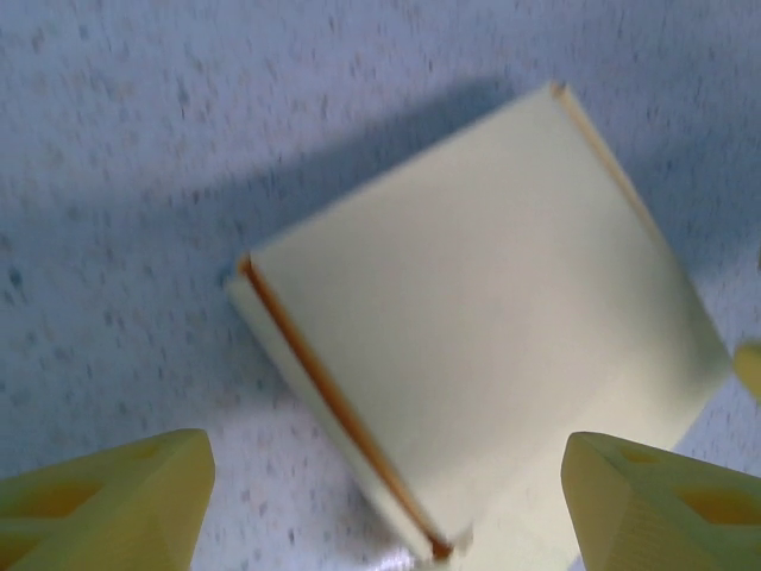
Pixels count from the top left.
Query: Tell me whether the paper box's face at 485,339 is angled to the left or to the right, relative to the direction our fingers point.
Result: Right
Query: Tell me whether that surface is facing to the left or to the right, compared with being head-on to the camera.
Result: Right
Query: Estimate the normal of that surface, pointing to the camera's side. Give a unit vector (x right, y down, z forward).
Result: [0.31, -0.20, -0.93]
